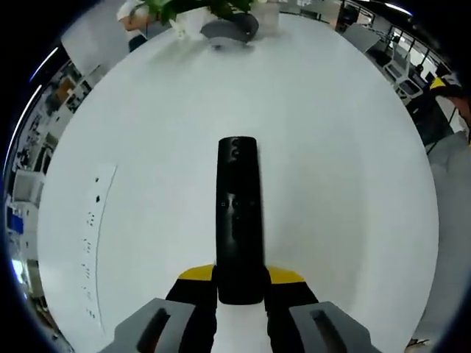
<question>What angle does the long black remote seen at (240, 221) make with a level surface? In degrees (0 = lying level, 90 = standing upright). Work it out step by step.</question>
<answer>Ends: upper (239, 137); lower (241, 304)
Axis, lower to upper (right, down, forward): x=0.00, y=-0.93, z=0.36
Up: x=-0.10, y=-0.37, z=-0.92
Result: 1 degree</answer>
